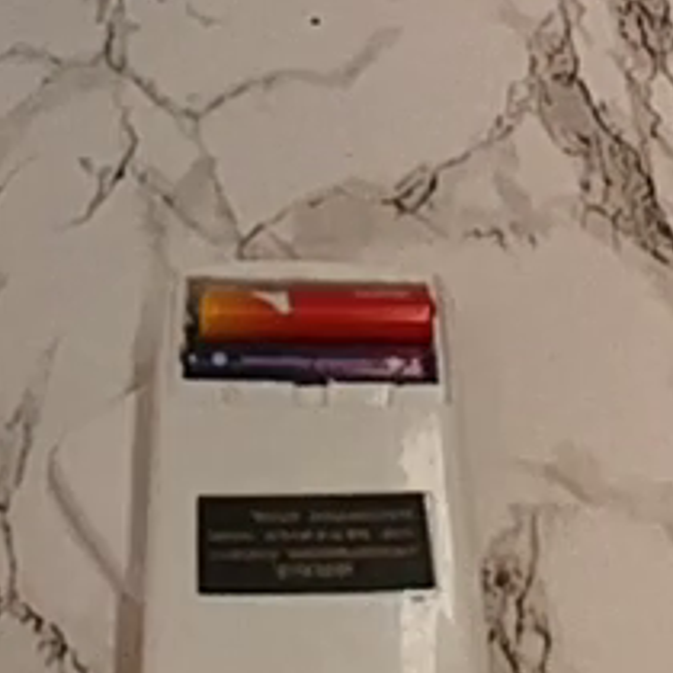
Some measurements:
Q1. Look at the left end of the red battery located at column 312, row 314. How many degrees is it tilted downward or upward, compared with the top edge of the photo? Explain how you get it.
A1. Ends: left column 190, row 309; right column 434, row 319
Result: 2° up

